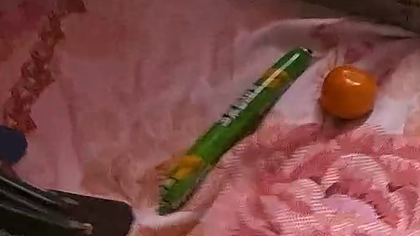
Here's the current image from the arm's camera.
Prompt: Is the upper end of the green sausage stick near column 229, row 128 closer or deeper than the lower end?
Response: Deeper.

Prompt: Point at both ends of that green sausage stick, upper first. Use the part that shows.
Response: column 308, row 50 and column 156, row 210

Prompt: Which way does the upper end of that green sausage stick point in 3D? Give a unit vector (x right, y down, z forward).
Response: [0.68, -0.64, 0.36]

